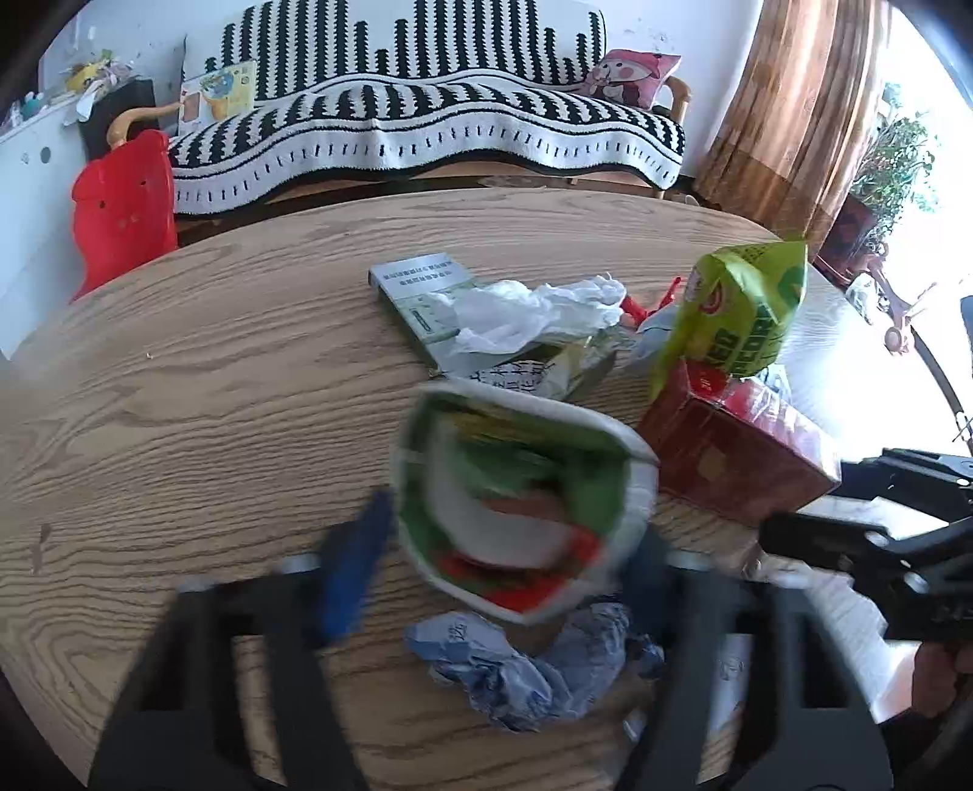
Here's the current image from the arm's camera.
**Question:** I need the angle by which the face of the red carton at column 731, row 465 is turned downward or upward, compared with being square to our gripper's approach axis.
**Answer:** down by 31 degrees

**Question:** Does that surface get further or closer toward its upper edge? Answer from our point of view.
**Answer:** closer

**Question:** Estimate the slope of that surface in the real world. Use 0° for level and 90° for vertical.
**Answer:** 86 degrees

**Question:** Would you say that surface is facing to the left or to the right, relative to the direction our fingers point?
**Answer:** left

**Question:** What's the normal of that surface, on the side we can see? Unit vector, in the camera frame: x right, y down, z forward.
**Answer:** [-0.43, 0.65, -0.63]

